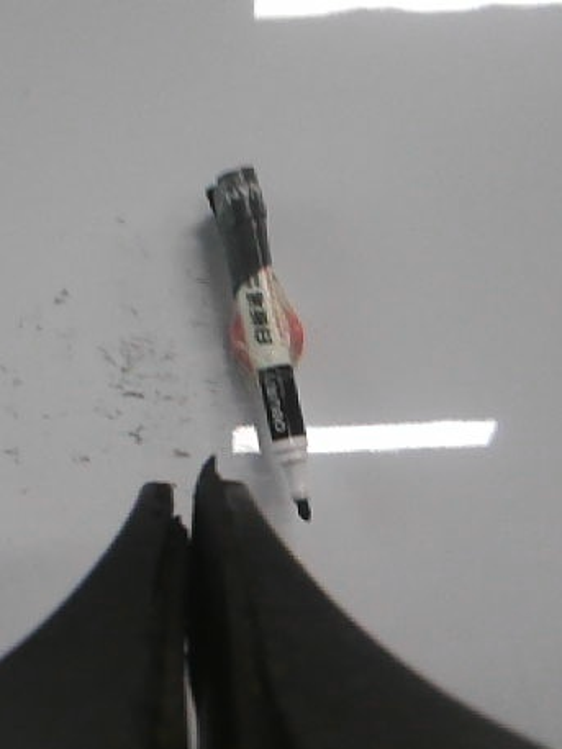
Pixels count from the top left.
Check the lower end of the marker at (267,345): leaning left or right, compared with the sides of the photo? right
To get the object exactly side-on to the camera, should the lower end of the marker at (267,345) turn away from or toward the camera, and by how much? turn it away from the camera by 7°
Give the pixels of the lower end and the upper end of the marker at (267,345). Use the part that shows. (304,520) and (230,170)
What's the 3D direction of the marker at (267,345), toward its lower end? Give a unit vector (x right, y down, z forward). [0.21, 0.98, -0.08]
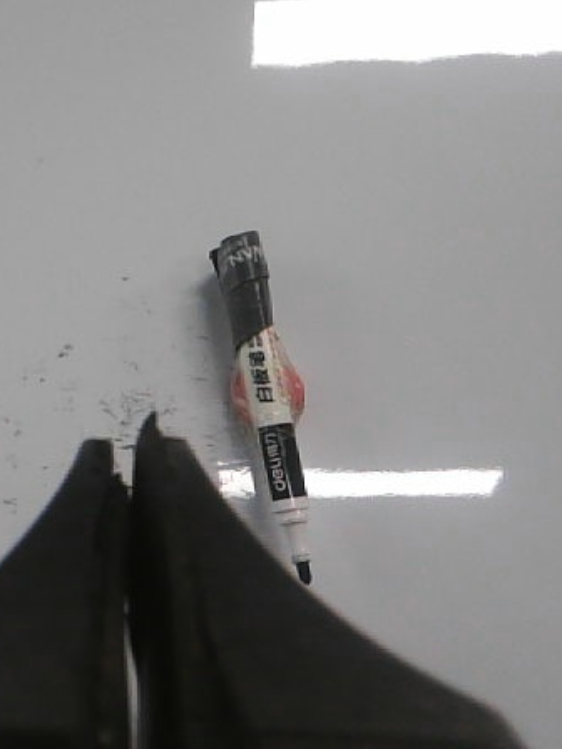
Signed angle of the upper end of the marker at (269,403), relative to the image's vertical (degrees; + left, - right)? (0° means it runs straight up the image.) 11
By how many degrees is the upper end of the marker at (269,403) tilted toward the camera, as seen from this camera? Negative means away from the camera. -5
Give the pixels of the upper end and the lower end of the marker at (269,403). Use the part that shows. (236,234) and (305,584)
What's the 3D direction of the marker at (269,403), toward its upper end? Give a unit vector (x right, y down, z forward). [-0.19, -0.98, 0.12]
